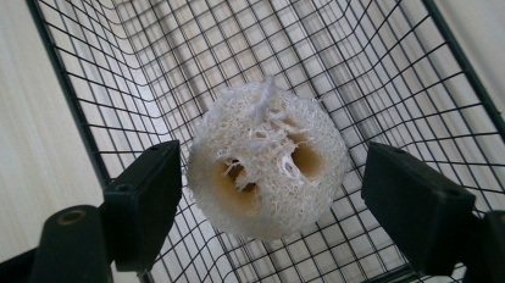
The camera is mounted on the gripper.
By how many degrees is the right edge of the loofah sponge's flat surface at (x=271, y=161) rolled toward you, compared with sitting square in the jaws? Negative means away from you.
2

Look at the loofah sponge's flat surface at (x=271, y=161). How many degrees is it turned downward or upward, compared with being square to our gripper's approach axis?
7 degrees upward.

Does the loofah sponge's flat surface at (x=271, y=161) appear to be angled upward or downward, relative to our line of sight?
Downward.

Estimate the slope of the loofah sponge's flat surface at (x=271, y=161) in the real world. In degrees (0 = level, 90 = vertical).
15 degrees.

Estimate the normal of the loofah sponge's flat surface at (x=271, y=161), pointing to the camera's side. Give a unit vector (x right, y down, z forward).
x=-0.01, y=0.20, z=-0.98

